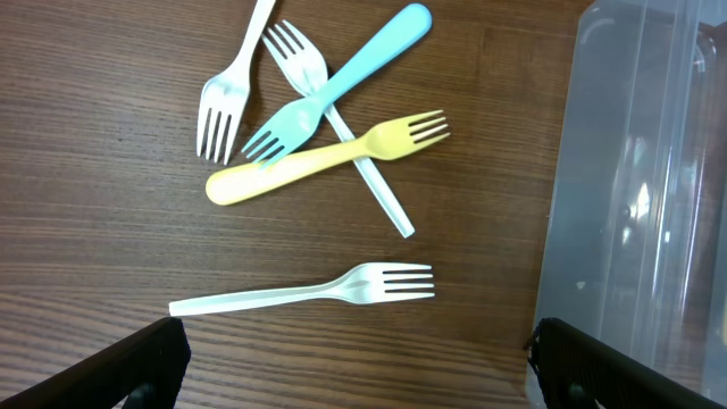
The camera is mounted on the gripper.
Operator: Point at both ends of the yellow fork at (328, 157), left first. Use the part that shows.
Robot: (207, 194) and (446, 122)
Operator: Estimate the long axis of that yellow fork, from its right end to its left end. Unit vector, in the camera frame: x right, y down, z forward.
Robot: (-0.95, 0.30, -0.10)
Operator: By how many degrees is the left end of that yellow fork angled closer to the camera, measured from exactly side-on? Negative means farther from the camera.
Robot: 3
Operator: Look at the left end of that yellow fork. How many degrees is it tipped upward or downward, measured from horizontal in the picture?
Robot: down by 17°
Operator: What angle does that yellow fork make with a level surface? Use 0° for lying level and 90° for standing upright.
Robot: 0°
